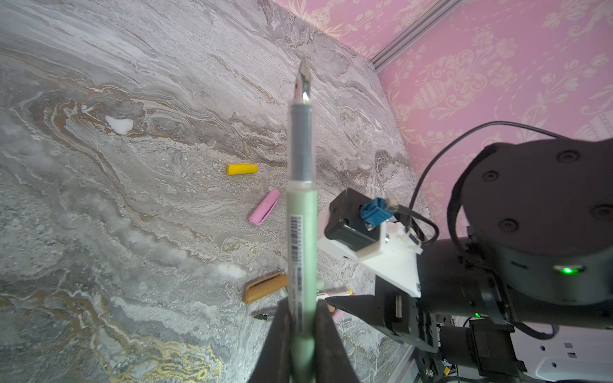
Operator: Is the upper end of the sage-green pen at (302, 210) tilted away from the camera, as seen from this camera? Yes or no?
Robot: no
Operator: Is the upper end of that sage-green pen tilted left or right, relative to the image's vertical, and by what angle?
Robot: 0°
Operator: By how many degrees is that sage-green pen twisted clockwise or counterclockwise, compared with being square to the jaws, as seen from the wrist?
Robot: 0°
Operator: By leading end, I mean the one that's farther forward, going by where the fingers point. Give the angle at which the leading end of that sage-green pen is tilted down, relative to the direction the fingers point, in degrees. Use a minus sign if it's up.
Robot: -69
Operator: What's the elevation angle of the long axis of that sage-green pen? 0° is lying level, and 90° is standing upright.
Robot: 23°
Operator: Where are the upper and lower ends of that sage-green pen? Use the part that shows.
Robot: (301, 60) and (304, 382)
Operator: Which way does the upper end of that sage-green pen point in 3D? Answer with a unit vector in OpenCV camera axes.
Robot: (-0.01, -0.99, -0.12)
